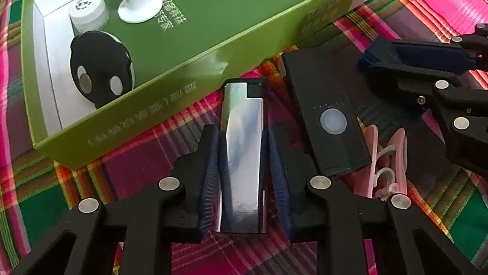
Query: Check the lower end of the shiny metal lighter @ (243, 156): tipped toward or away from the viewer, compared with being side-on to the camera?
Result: Toward
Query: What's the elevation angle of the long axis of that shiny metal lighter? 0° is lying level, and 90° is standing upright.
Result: 1°
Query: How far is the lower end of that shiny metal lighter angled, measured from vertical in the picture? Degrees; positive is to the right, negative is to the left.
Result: -1
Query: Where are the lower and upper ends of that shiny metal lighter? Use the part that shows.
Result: (241, 233) and (244, 78)
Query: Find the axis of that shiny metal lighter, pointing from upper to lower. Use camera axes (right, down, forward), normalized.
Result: x=-0.02, y=0.93, z=-0.37
